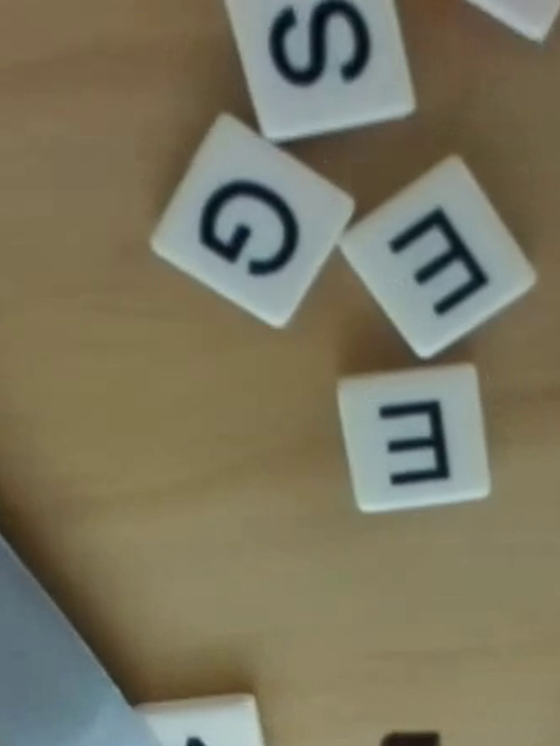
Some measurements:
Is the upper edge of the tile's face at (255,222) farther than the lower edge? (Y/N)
N
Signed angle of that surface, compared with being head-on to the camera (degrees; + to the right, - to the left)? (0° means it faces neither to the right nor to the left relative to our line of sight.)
-5
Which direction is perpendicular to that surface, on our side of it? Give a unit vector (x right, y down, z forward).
[-0.07, 0.28, -0.96]
